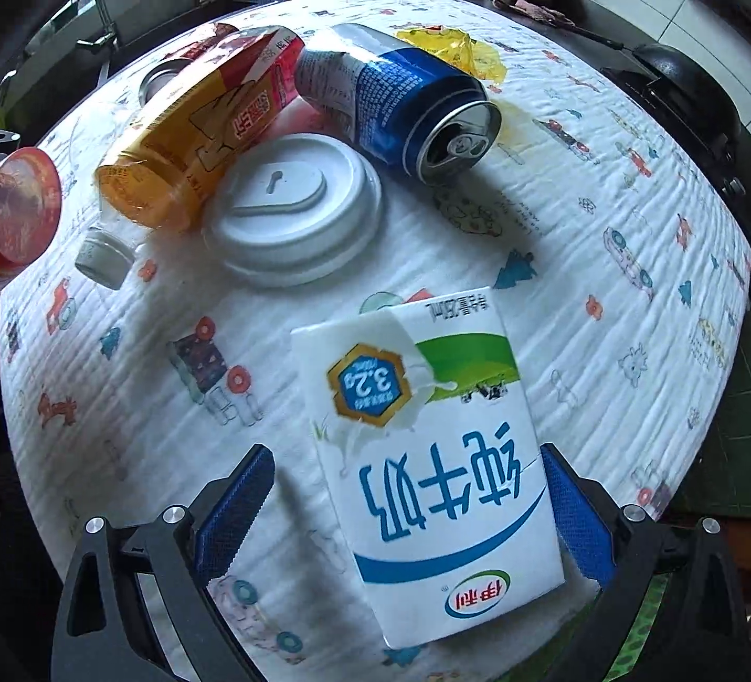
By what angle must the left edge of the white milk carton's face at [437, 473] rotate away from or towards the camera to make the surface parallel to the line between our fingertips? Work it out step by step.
Normal (right, down, forward): x=0.03, y=-0.25, z=-0.97
Line between the fingertips: x=1.00, y=0.00, z=-0.07
Result: turn it 6 degrees away from the camera
